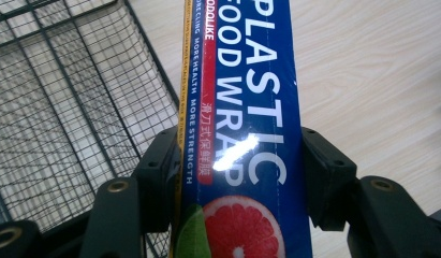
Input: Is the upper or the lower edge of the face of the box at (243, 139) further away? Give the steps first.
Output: Normal (right, down, forward): [0.22, -0.28, -0.93]
Result: The upper edge
